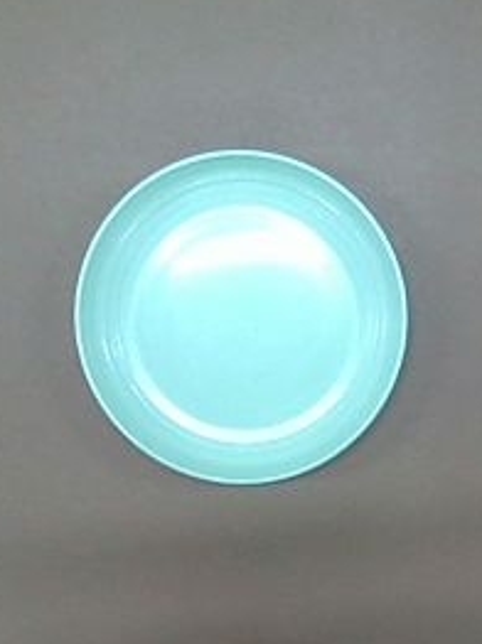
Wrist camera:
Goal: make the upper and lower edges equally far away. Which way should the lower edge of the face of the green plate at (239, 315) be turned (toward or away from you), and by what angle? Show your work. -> Normal (right, down, forward): [-0.05, 0.00, -1.00]
Result: 0°
